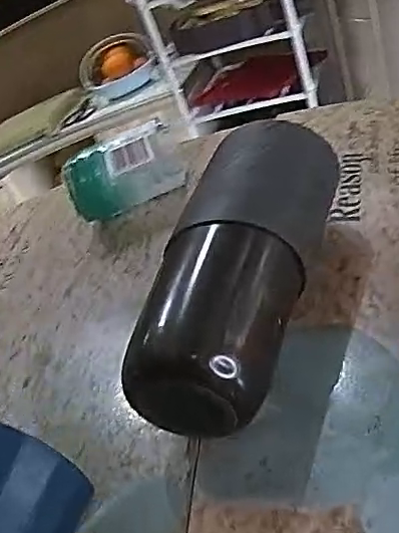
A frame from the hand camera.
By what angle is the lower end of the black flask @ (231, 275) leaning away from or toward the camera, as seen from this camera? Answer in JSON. {"direction": "toward", "degrees": 38}
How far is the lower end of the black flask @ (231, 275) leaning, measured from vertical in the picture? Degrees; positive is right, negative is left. -20
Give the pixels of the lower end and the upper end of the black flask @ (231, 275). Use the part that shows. (179, 435) and (296, 122)
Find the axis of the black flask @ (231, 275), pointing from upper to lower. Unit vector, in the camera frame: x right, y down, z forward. x=-0.27, y=0.77, z=-0.57
